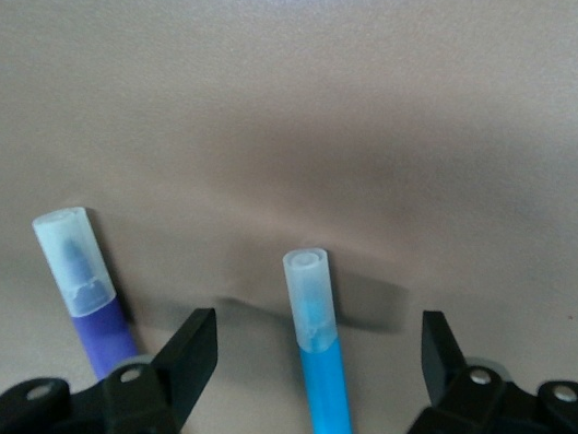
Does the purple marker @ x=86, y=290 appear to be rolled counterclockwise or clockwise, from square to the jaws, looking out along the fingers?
Counterclockwise
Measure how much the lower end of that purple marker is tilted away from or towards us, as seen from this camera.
Away from us by 18°
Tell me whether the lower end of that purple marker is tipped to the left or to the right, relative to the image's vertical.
To the right
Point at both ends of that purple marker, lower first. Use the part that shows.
x=119, y=369 and x=54, y=211
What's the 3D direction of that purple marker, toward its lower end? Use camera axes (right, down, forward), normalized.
x=0.26, y=0.92, z=0.29
